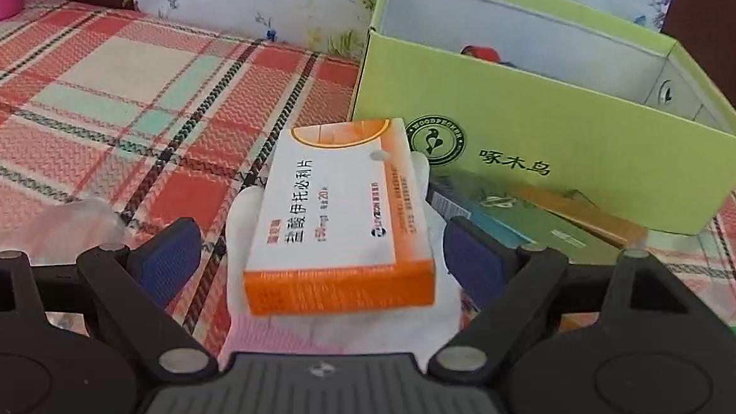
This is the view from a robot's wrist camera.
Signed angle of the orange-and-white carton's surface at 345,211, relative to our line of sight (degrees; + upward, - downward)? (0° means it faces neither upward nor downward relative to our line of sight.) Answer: 52
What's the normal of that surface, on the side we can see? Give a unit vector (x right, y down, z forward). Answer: x=-0.06, y=-0.79, z=-0.61
